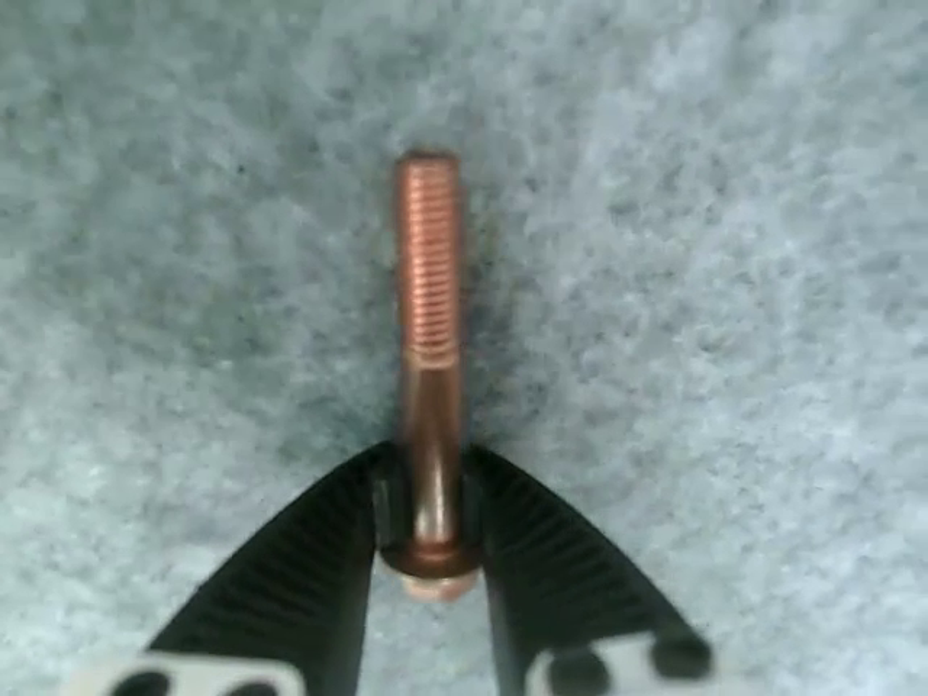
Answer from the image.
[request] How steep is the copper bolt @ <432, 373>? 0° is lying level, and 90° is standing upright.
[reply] 9 deg
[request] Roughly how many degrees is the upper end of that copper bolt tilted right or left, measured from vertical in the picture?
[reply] left by 2 deg
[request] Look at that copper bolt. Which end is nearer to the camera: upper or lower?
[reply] upper
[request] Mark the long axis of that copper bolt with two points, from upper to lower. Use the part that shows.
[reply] <424, 154> and <440, 598>
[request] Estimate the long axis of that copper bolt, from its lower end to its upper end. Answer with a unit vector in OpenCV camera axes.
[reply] (-0.02, -0.94, -0.34)
